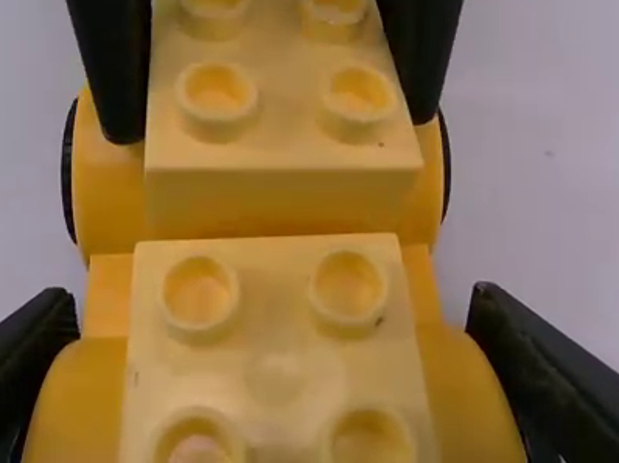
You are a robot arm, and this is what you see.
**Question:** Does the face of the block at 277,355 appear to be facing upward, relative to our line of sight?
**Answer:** Yes.

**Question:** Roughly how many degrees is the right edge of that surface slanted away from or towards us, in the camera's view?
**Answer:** 3° away.

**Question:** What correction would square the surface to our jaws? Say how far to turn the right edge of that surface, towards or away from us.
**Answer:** Turn it 2° towards us.

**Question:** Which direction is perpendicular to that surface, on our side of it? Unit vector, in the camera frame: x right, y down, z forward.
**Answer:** (0.09, -0.42, -0.91)

